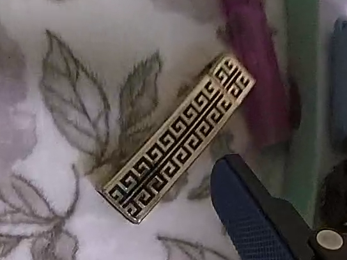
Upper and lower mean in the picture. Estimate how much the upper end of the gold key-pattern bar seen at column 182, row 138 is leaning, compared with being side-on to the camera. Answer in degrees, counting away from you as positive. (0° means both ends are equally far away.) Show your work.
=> Ends: upper column 243, row 63; lower column 117, row 209
Axis, lower to upper (right, down, forward): (0.63, -0.71, 0.31)
Result: 19
